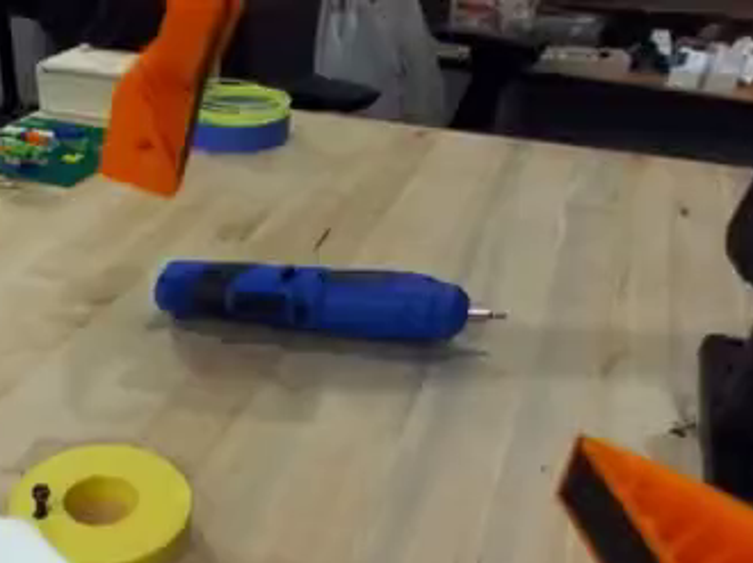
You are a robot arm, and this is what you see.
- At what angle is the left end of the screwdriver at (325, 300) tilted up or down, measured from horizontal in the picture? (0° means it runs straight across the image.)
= 6° up.
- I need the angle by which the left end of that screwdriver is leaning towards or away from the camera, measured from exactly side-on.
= 5° away.
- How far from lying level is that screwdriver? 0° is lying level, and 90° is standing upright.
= 1°.
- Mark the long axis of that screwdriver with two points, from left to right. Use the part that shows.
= (156, 282) and (505, 320)
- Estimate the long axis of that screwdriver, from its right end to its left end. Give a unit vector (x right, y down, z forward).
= [-0.99, -0.12, 0.03]
